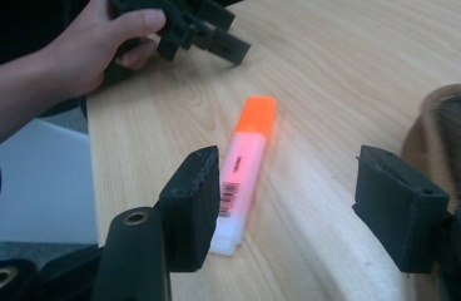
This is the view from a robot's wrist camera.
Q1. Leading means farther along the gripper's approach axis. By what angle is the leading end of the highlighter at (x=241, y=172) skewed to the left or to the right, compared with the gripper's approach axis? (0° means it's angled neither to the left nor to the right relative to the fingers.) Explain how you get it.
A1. Ends: upper (x=260, y=94); lower (x=222, y=254)
Axis, lower to upper (right, down, forward): (0.22, -0.80, 0.56)
Fingers: (0.12, -0.31, 0.94)
Result: 11 degrees right

